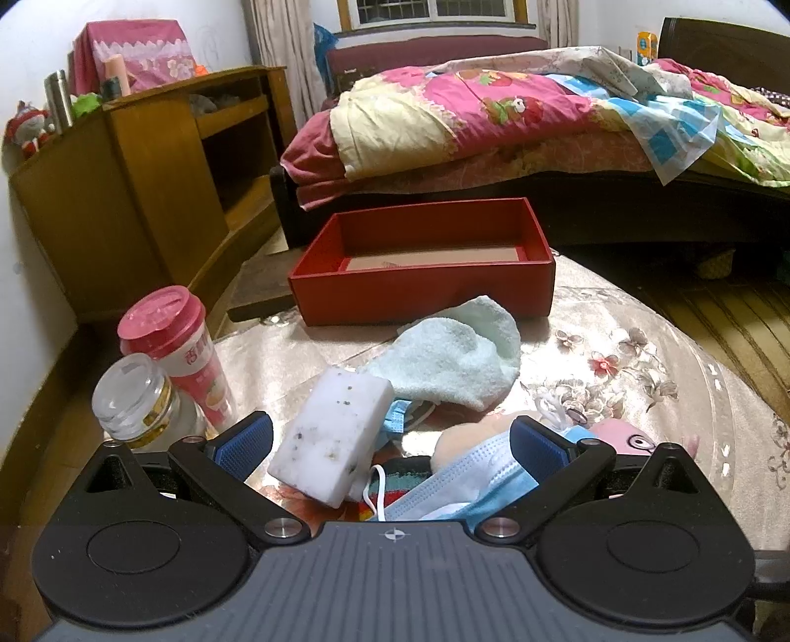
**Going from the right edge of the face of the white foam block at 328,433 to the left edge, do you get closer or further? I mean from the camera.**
further

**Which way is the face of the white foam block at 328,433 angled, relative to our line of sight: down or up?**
up

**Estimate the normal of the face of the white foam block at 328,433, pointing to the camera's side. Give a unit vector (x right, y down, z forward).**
(-0.28, -0.66, -0.70)

